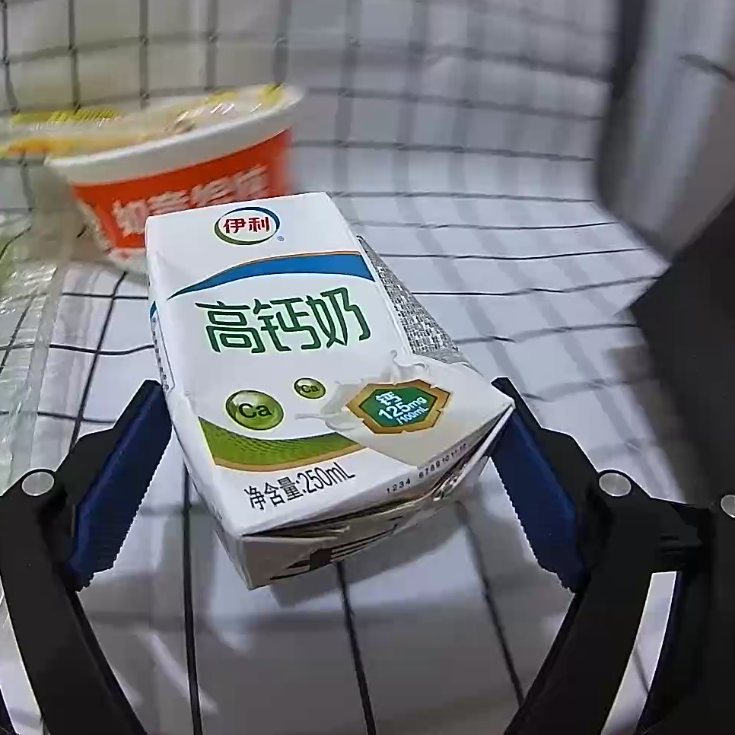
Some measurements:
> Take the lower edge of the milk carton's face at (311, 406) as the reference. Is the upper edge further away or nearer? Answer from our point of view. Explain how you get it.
Normal (right, down, forward): x=0.13, y=-0.65, z=-0.75
Result: Further away
